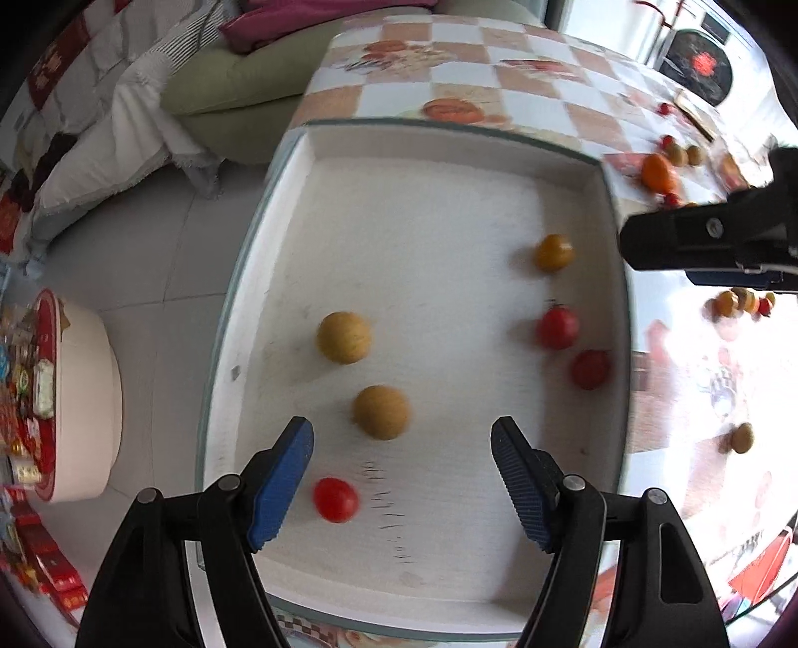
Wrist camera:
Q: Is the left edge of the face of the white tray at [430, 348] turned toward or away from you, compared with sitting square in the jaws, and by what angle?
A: 4 deg away from me
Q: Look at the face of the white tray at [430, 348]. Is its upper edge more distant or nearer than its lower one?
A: More distant
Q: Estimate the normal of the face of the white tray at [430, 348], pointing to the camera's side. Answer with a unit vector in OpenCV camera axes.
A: (-0.07, -0.27, -0.96)
